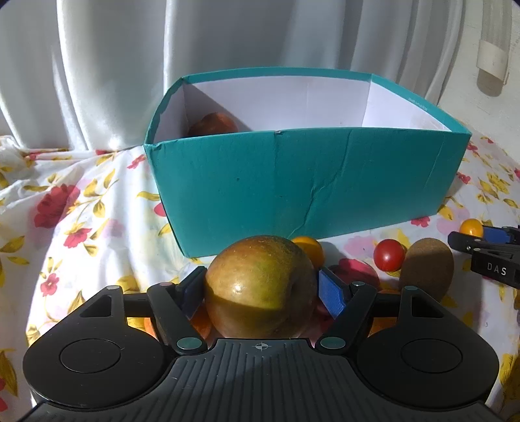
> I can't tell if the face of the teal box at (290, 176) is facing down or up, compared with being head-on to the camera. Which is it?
down
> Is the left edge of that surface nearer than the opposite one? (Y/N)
Y
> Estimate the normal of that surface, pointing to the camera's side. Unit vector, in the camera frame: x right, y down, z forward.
[0.18, 0.69, -0.70]
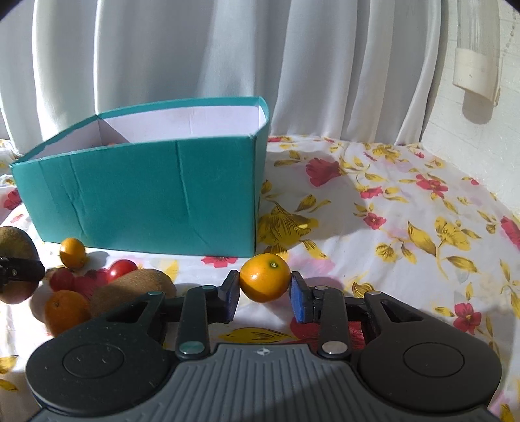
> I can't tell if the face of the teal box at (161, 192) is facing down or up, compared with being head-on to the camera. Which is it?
down
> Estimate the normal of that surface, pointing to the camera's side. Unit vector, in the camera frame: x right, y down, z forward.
[-0.01, 0.57, -0.82]
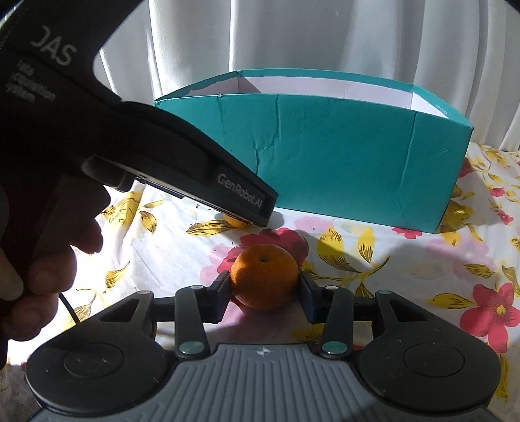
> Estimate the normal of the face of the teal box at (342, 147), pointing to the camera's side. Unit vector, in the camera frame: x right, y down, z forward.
[-0.31, 0.61, -0.73]
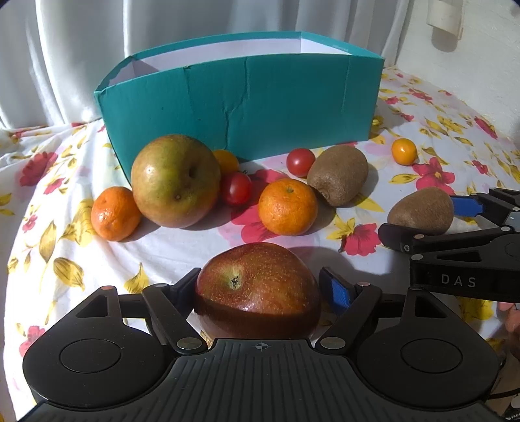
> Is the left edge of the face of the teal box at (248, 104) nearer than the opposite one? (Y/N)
Y
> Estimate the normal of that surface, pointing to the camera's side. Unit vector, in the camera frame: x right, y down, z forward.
[0.34, 0.68, -0.65]
